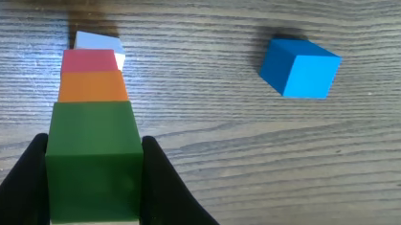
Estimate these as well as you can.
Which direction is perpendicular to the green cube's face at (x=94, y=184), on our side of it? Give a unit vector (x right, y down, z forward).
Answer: x=0.33, y=0.35, z=-0.88
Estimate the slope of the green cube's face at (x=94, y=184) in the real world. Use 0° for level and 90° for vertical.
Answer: 11°
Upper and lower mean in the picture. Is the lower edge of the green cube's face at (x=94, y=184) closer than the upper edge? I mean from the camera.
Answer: No
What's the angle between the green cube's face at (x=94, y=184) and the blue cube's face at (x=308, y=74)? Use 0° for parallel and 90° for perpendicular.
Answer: 10°
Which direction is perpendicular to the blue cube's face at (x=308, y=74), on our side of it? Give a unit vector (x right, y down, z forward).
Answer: x=0.30, y=0.52, z=-0.80
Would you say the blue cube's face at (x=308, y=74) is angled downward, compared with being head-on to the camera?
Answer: Yes
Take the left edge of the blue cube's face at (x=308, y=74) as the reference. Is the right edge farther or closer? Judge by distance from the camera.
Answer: Farther
